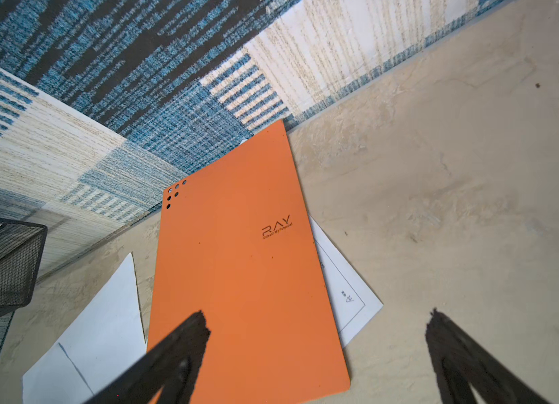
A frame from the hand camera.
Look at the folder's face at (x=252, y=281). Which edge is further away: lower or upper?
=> The upper edge
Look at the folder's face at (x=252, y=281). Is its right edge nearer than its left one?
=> Yes
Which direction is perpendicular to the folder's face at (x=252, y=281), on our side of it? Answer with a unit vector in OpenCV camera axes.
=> (-0.57, -0.36, -0.74)
